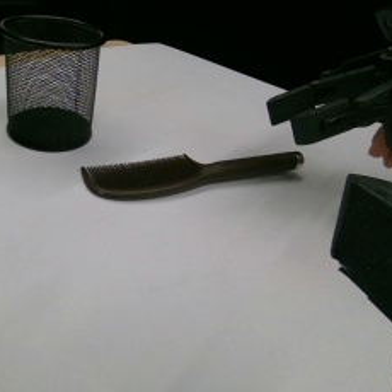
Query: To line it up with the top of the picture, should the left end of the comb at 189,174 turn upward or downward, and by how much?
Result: turn it up by 6°
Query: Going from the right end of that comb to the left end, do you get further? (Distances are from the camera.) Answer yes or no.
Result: no
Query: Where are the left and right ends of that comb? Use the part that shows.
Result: 83,185 and 303,162
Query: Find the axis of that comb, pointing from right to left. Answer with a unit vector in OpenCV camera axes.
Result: x=-0.88, y=0.11, z=-0.46
